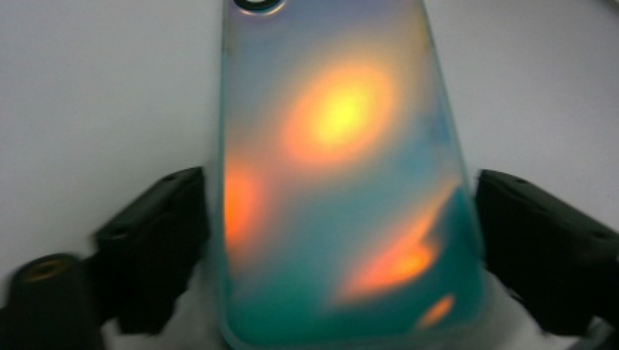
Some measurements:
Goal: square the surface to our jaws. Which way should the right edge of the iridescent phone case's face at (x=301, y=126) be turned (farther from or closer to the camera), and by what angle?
0°

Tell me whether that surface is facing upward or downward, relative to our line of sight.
Upward

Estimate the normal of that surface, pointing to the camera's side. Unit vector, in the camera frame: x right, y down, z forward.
x=0.00, y=-0.35, z=-0.94

